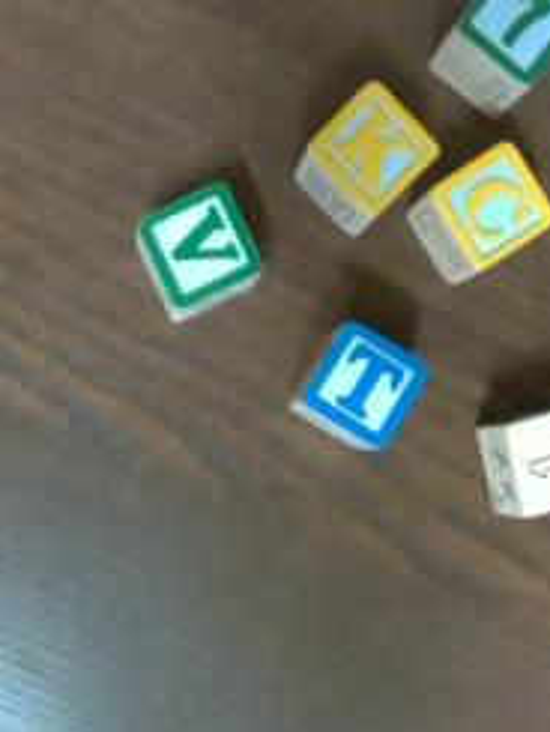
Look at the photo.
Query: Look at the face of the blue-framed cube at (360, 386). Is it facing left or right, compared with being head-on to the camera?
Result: Right
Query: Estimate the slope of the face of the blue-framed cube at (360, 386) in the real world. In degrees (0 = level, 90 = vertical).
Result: 1 deg
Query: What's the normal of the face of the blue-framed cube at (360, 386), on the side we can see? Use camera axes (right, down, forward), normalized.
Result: [0.12, -0.05, -0.99]
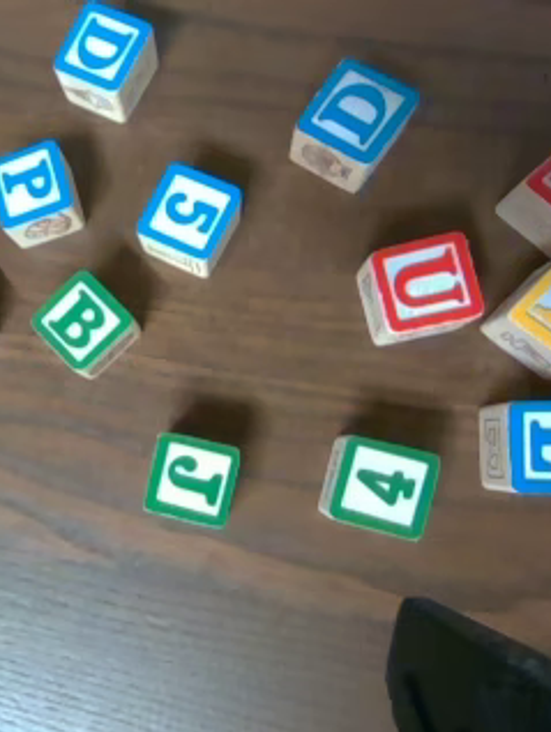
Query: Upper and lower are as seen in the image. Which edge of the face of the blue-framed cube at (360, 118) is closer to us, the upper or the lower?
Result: Lower
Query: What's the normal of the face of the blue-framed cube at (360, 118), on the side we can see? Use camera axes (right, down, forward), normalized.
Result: [0.07, -0.13, -0.99]
